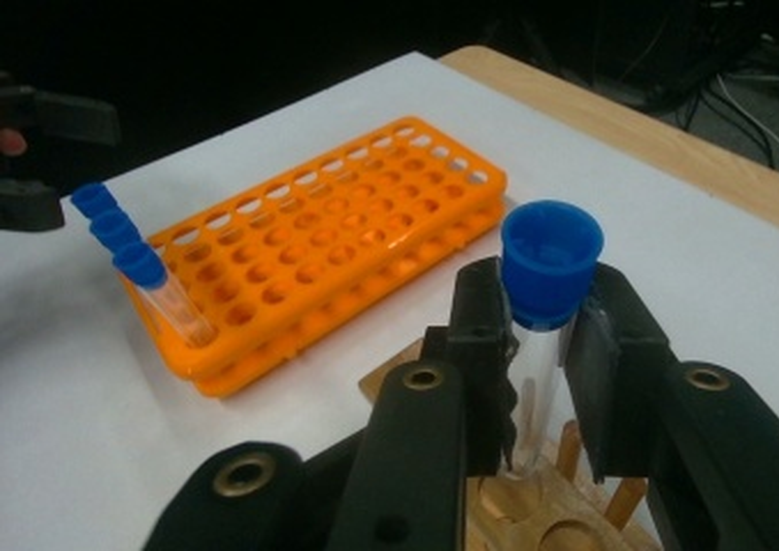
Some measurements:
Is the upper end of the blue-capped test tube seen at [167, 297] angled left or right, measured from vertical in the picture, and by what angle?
left by 39 degrees
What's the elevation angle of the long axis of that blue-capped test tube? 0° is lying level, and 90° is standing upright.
84 degrees
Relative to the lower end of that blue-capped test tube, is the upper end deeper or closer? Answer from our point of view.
closer
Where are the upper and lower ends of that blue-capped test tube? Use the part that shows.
[125, 245] and [206, 345]
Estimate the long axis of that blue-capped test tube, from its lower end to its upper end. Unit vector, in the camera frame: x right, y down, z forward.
(-0.12, -0.61, -0.78)
